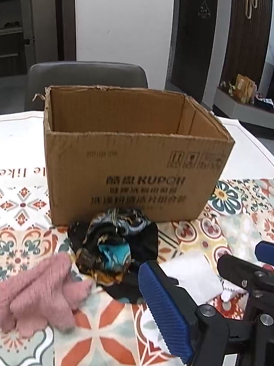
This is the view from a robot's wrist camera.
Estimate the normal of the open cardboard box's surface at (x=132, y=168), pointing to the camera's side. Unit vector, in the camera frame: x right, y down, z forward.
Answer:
x=0.23, y=0.68, z=-0.69
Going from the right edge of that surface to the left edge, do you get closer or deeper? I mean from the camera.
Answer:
closer
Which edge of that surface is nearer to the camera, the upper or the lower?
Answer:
upper
